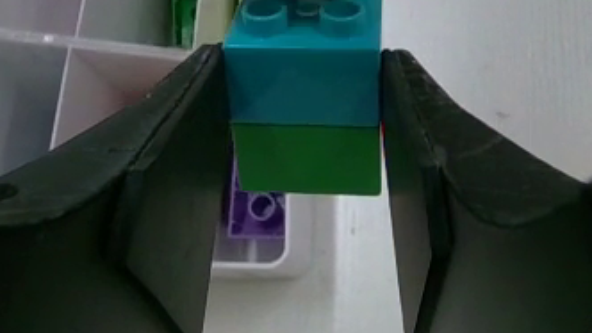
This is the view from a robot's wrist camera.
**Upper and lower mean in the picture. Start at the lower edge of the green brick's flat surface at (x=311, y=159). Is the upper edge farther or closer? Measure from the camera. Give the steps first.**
Normal (right, down, forward): (-0.11, 0.69, -0.72)
Result: Closer.

